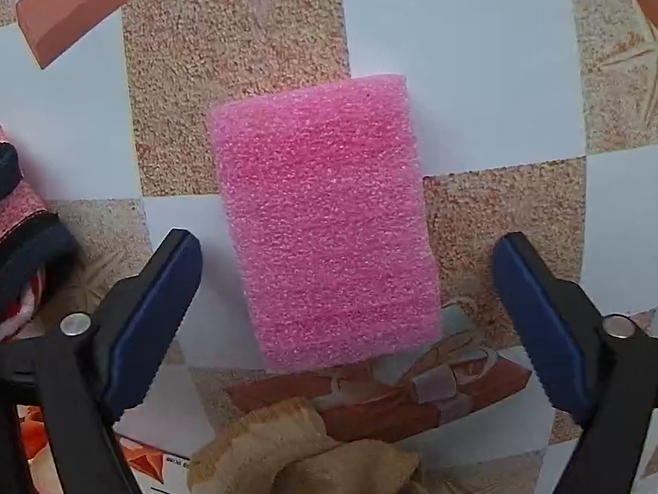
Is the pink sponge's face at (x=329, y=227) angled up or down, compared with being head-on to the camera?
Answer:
down
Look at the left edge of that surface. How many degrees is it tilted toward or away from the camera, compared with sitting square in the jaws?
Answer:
toward by 2 degrees
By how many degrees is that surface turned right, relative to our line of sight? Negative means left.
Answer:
0
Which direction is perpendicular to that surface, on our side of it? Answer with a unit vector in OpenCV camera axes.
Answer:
[0.00, 0.33, -0.94]
